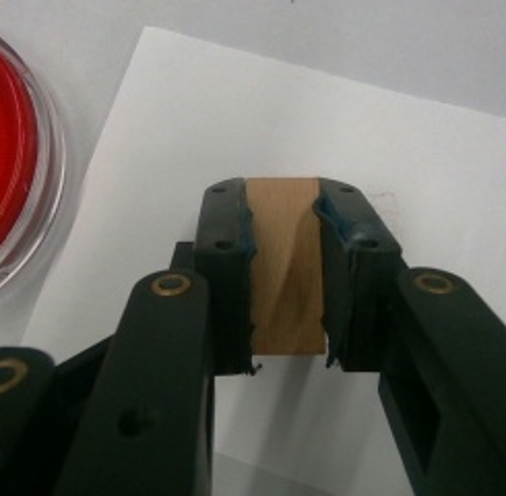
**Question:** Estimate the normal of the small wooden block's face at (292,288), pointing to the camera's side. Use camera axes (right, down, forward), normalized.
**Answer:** [-0.03, -0.08, -1.00]

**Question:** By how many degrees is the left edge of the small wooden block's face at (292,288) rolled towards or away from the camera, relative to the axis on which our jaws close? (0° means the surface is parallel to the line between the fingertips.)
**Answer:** 1 deg away

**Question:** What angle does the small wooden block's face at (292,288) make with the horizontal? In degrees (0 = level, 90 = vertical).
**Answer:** 6 deg

